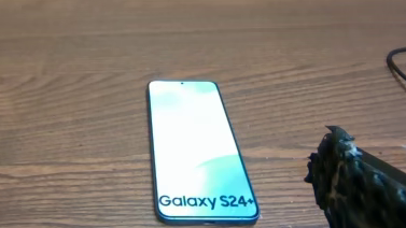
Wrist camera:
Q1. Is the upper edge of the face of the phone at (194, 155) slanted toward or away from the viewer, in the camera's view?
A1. away

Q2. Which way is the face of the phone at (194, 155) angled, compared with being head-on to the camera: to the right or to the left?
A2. right

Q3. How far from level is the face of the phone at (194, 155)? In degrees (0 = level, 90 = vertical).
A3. 1°

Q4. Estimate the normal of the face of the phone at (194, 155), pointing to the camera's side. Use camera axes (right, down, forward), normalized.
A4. x=0.14, y=-0.72, z=-0.68

